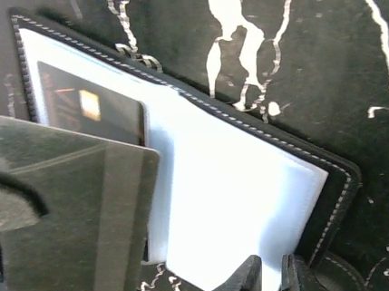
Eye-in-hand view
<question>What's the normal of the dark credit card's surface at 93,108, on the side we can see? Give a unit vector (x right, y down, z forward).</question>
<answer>[-0.59, 0.33, -0.74]</answer>
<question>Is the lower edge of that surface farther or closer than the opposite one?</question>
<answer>Farther</answer>
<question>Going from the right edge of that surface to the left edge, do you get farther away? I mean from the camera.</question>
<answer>Yes</answer>
